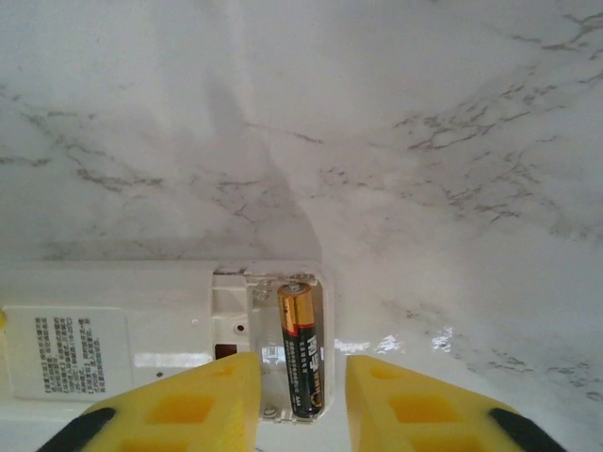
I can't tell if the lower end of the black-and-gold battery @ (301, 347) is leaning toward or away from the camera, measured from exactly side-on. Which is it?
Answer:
away from the camera
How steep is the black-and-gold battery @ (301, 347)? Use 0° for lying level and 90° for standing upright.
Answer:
5°
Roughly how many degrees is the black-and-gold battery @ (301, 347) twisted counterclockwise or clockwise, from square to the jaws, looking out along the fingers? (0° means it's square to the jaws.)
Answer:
counterclockwise by 5°
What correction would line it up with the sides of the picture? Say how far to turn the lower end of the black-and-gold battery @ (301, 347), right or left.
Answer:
turn it left by 6°
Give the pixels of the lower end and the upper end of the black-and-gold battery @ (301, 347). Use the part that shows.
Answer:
(308, 417) and (295, 283)
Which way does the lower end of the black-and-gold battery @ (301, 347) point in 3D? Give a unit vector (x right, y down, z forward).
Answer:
x=0.09, y=0.97, z=0.23
